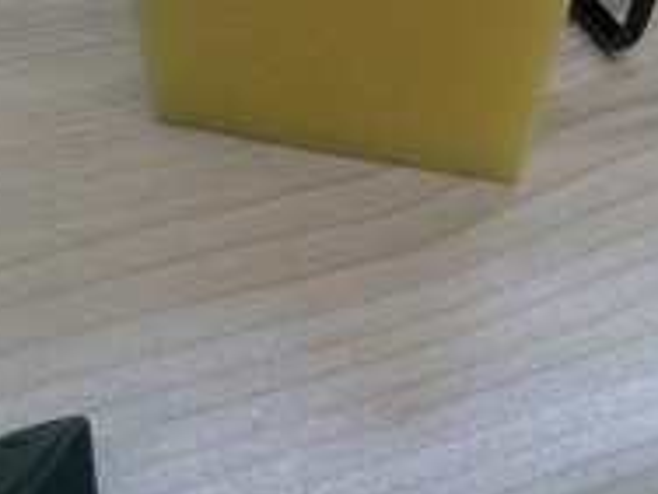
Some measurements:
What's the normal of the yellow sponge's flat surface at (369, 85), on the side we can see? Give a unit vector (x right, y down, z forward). (-0.23, 0.72, -0.65)
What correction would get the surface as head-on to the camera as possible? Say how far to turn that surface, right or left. turn it 14° right
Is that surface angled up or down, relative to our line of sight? down
